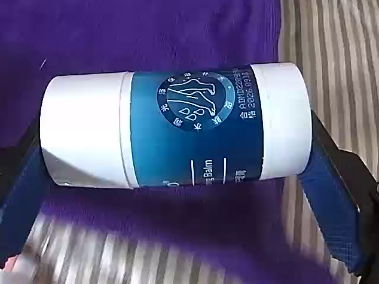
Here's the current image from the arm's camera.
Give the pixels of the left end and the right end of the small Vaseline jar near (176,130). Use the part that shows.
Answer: (40,137) and (310,113)
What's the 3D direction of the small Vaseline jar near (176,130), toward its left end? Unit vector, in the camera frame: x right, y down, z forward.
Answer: x=-1.00, y=0.09, z=0.02
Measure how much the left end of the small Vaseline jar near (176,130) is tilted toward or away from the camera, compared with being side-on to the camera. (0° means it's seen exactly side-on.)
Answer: away from the camera by 3 deg
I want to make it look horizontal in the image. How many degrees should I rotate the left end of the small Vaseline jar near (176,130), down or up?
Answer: turn it up by 5 deg
